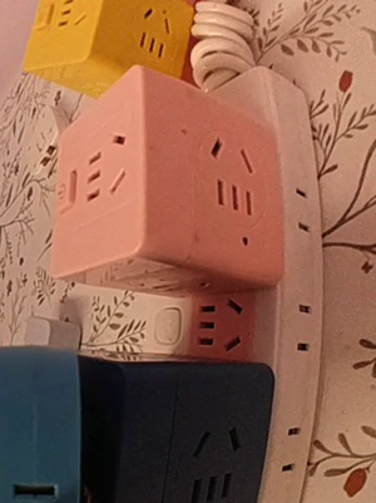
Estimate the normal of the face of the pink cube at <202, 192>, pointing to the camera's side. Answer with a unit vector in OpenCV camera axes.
x=0.66, y=-0.15, z=-0.74
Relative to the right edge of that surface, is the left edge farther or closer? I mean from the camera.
Closer.
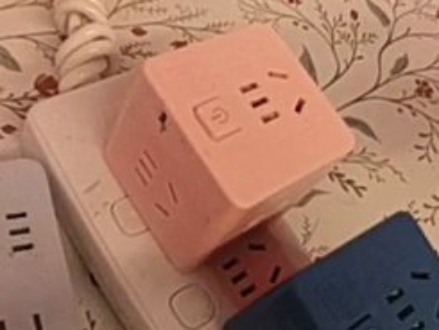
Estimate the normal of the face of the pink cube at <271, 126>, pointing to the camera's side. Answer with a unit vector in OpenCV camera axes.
x=0.36, y=-0.47, z=-0.81
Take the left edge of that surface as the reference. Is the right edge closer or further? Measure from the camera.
Further.
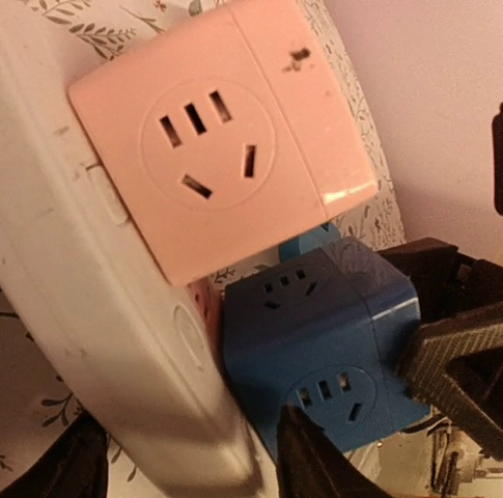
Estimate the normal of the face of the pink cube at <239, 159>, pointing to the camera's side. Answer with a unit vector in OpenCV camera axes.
x=0.12, y=0.29, z=-0.95
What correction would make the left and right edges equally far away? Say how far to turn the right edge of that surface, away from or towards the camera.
Turn it 5° towards the camera.
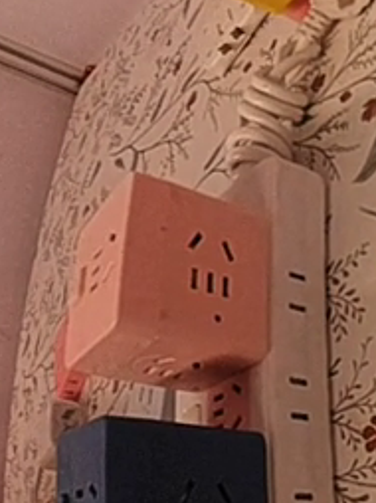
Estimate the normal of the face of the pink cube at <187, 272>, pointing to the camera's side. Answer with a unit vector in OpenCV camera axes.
x=0.47, y=-0.36, z=-0.81
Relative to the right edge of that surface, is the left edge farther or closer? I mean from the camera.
Closer.
